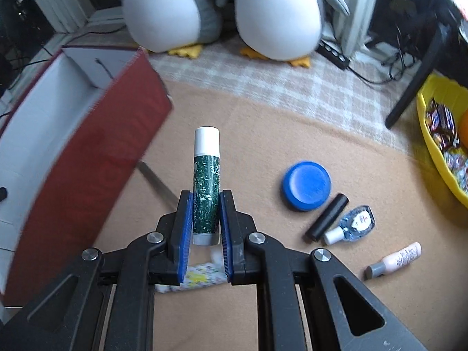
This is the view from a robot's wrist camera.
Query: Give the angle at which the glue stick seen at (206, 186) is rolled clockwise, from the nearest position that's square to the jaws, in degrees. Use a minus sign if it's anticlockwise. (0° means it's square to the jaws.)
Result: 1
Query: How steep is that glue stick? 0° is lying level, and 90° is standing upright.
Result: 9°.
